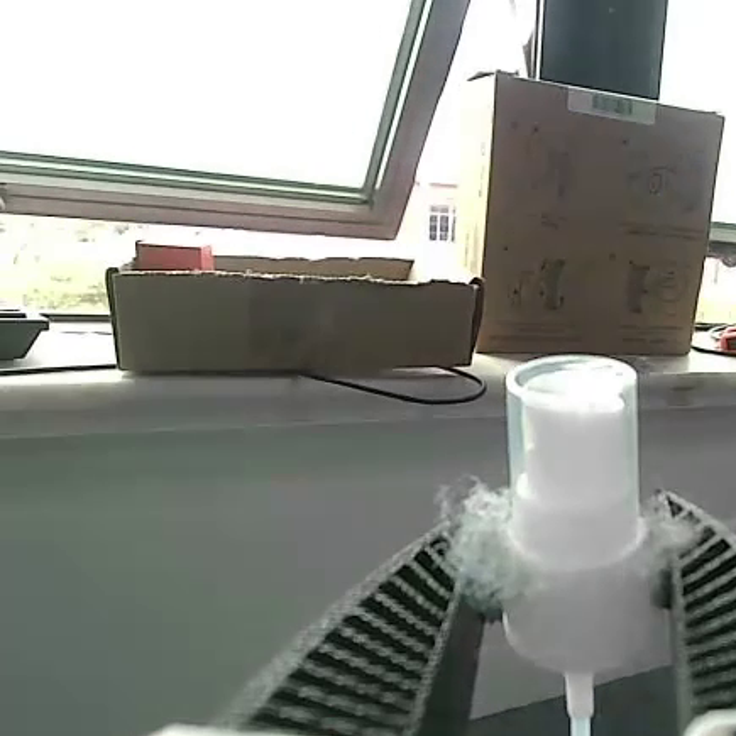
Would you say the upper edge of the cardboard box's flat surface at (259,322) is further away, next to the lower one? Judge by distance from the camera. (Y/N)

N

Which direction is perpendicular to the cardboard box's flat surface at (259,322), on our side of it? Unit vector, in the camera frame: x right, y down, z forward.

[0.11, 0.36, -0.93]

